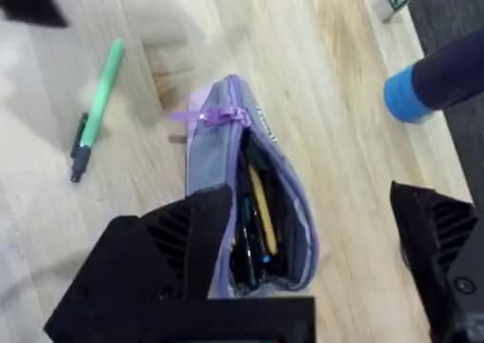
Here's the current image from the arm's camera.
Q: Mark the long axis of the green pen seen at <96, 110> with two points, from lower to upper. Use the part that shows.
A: <70, 181> and <121, 40>
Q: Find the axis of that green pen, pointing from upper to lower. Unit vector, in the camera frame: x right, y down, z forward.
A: (-0.20, 0.95, -0.24)
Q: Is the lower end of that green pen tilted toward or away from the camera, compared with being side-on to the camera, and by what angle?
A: 18° toward
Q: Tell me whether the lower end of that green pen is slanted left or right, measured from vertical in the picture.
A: left
